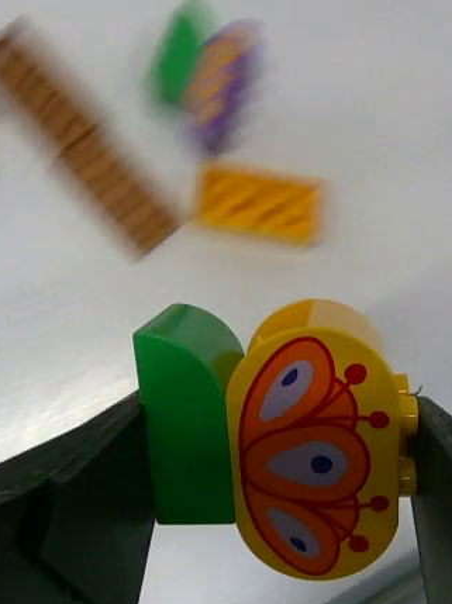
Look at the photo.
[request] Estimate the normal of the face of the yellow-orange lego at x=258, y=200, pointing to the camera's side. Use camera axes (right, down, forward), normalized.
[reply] [0.04, -0.06, -1.00]
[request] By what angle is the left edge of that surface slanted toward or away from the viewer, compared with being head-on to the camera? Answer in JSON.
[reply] {"direction": "toward", "degrees": 6}
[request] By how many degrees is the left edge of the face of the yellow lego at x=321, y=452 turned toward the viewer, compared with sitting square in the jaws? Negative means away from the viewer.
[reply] -3
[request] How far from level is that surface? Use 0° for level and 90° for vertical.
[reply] 24 degrees
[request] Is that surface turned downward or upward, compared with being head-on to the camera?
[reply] down
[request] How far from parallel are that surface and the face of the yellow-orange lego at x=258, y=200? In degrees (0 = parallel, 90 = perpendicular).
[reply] 18 degrees
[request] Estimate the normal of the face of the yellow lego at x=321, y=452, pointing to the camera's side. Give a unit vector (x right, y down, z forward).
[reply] [-0.20, 0.14, -0.97]
